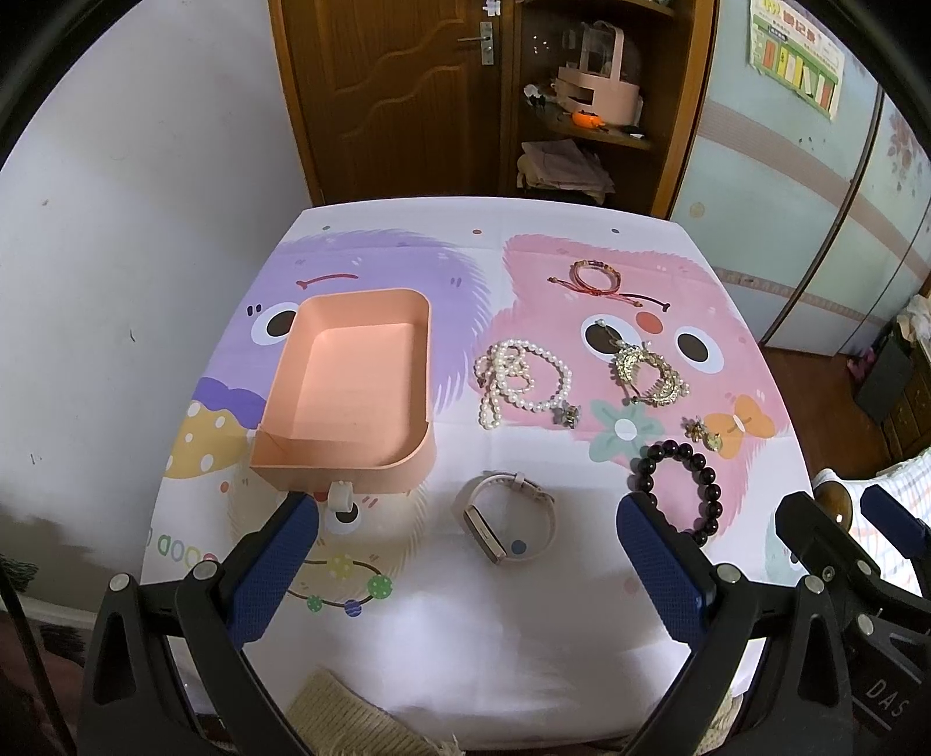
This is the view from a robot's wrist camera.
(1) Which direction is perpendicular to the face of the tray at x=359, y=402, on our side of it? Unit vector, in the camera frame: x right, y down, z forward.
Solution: x=0.00, y=-0.59, z=-0.81
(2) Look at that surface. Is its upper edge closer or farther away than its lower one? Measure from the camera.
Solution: farther away
